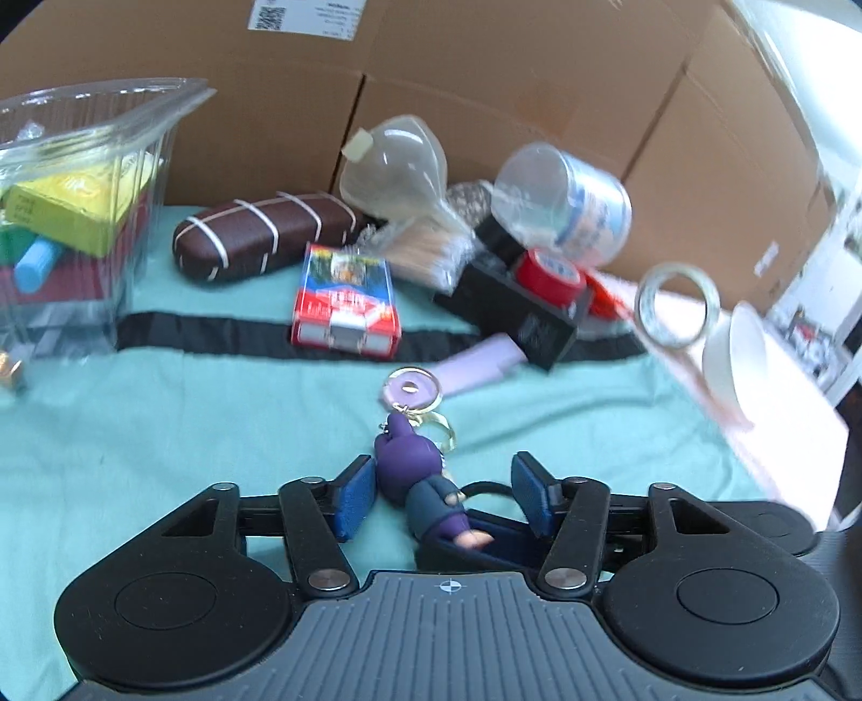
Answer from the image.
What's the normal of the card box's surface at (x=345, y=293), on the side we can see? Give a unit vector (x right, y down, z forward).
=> x=0.33, y=-0.75, z=-0.57
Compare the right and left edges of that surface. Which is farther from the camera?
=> the right edge
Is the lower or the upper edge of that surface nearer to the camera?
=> the lower edge
